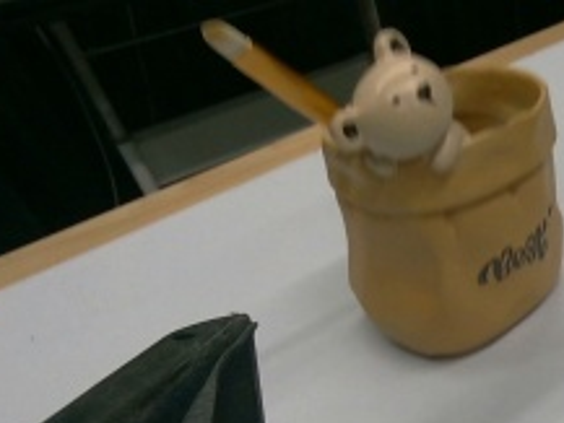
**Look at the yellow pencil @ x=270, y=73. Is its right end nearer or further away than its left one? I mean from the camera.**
Further away

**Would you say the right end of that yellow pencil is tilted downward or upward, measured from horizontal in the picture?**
Down

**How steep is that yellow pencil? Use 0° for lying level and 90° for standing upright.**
49 deg

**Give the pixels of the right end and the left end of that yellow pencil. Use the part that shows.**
x=332, y=117 and x=201, y=24

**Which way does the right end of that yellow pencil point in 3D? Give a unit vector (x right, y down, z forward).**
x=0.68, y=0.28, z=0.68

